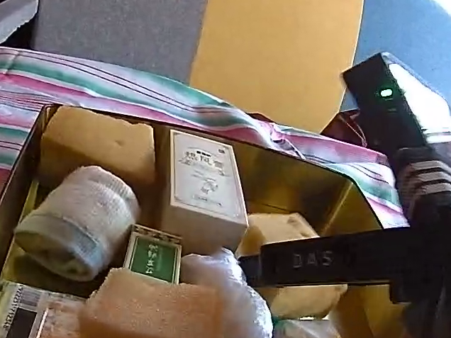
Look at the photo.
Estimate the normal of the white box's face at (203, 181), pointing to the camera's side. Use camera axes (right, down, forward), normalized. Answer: (0.36, -0.81, -0.47)
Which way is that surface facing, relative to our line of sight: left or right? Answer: Right
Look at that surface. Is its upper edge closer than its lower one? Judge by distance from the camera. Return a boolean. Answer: False
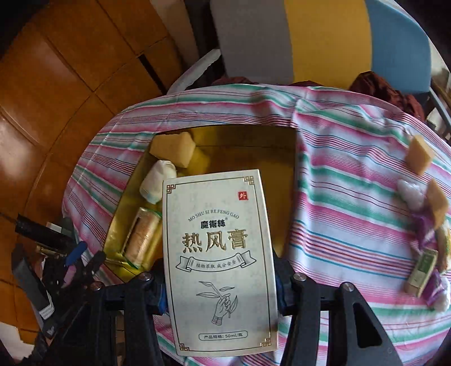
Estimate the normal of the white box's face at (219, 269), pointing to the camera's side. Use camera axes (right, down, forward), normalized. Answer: (-0.06, -0.37, -0.93)
